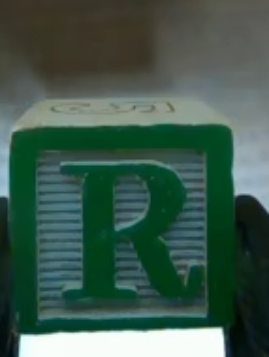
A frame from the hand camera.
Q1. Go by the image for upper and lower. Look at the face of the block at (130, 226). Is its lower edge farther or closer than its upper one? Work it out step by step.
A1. Normal (right, down, forward): x=0.06, y=0.19, z=-0.98
Result: farther

